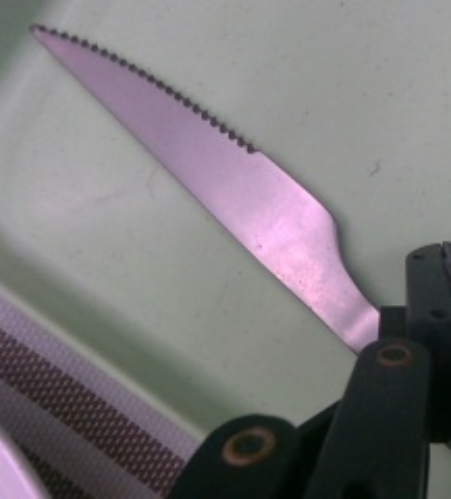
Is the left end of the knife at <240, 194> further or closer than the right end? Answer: Further.
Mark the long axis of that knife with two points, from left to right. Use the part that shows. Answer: <50, 13> and <382, 329>
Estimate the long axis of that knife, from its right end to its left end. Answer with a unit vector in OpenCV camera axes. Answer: (-0.64, -0.67, 0.37)
